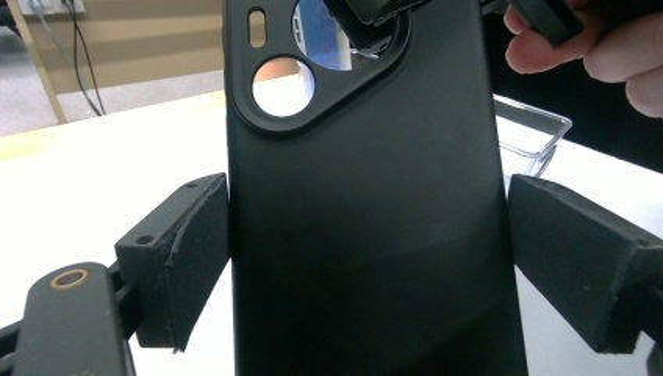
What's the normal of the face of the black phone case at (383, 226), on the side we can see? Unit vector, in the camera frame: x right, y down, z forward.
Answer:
x=-0.02, y=-0.21, z=-0.98
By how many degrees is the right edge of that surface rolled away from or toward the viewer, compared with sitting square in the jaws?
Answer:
1 degree toward the viewer
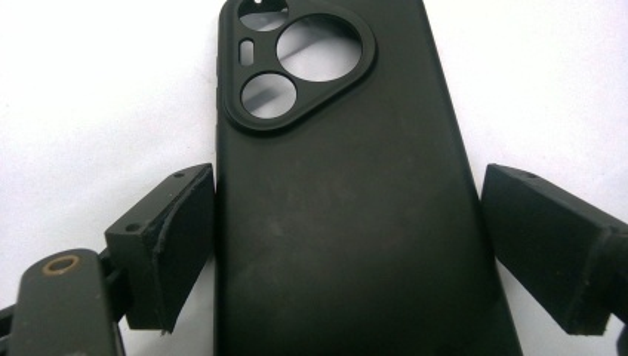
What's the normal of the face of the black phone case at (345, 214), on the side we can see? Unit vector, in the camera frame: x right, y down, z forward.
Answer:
x=-0.03, y=-0.32, z=-0.95
